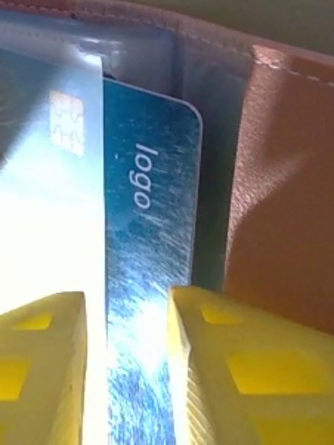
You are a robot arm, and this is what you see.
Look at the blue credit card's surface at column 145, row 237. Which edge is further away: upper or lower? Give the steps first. Normal (right, down, forward): (-0.50, 0.48, -0.72)
Result: the lower edge
